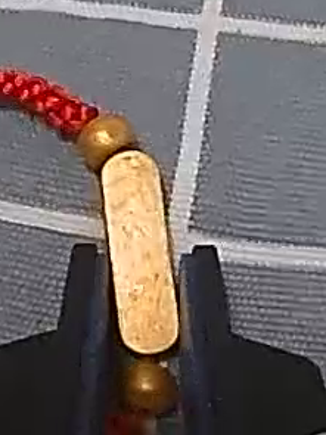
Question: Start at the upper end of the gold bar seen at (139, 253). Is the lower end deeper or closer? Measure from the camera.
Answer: Closer.

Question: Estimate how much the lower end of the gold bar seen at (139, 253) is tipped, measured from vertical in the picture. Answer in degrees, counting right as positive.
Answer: 7

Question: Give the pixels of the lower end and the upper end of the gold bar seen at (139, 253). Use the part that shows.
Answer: (152, 356) and (127, 150)

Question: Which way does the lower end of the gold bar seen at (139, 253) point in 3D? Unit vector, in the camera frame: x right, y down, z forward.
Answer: [0.12, 0.90, -0.41]

